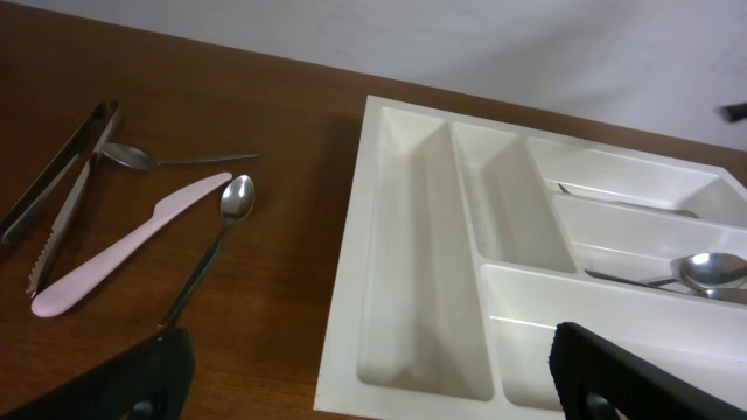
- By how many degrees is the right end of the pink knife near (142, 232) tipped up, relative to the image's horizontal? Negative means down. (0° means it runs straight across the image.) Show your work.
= Ends: right (223, 166); left (38, 315)
Result: 39
